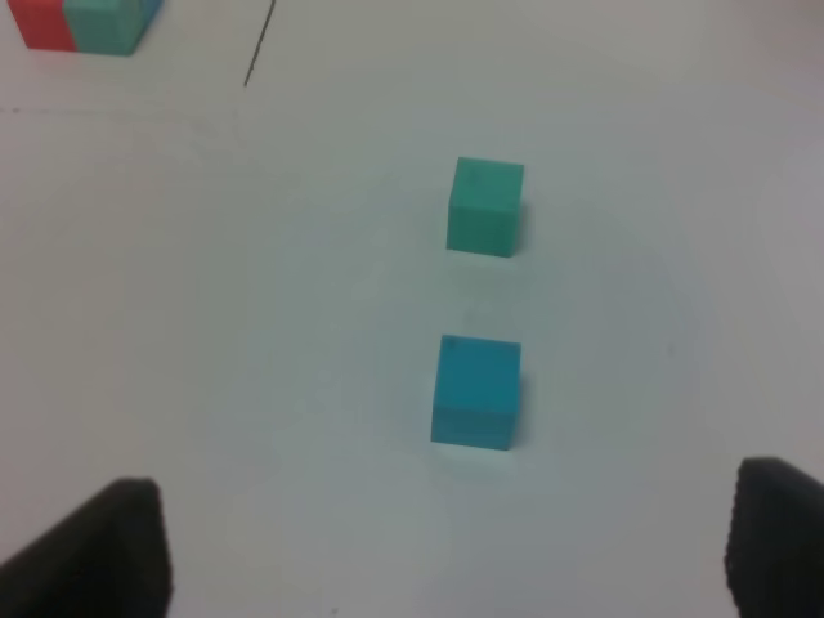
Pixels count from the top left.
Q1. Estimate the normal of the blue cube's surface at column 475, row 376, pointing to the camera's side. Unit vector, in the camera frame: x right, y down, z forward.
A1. [0.01, -0.57, -0.82]

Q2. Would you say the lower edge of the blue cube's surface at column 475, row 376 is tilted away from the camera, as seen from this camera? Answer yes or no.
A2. no

